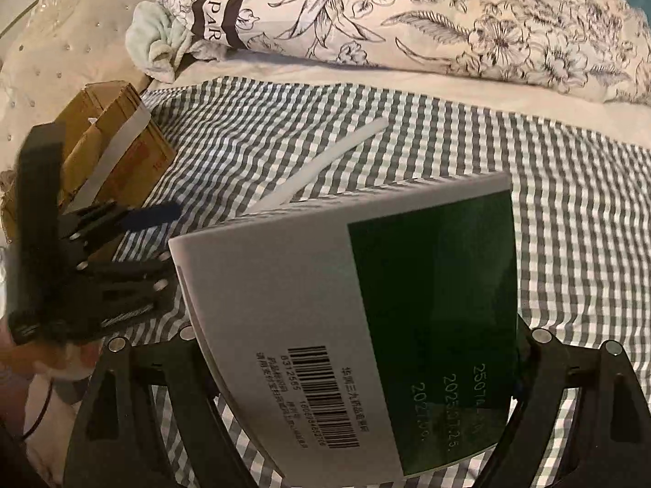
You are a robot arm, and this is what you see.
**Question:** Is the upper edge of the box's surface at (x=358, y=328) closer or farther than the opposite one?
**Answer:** Closer.

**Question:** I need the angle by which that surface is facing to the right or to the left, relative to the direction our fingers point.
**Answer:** Right by 4 degrees.

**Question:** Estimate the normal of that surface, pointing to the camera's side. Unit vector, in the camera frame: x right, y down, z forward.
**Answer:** (-0.07, 0.16, -0.98)

